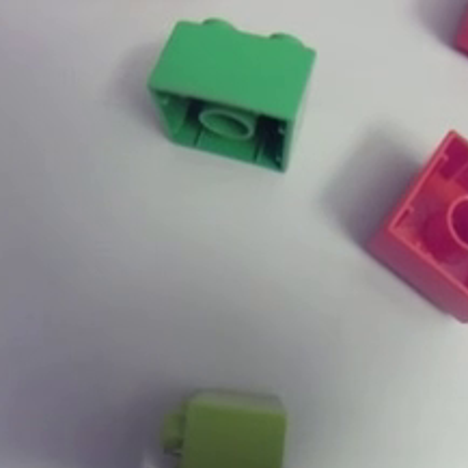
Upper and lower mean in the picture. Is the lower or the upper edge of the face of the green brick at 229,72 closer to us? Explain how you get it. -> Normal (right, down, forward): [-0.05, -0.23, -0.97]
Result: lower
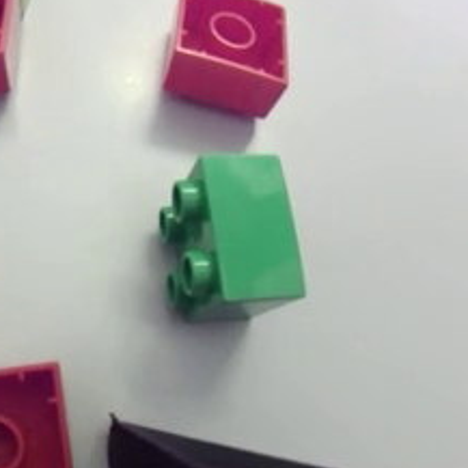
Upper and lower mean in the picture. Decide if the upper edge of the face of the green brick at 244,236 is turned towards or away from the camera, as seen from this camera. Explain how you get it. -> Normal (right, down, forward): [0.33, -0.30, -0.89]
Result: away
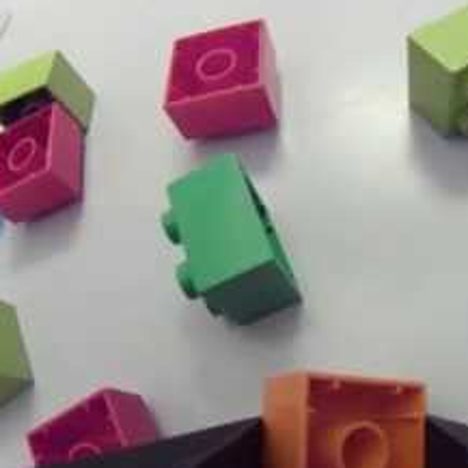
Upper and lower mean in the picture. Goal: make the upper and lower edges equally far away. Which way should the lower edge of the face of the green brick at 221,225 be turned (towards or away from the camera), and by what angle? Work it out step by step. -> Normal (right, down, forward): [-0.32, -0.39, -0.86]
Result: turn it away from the camera by 26°
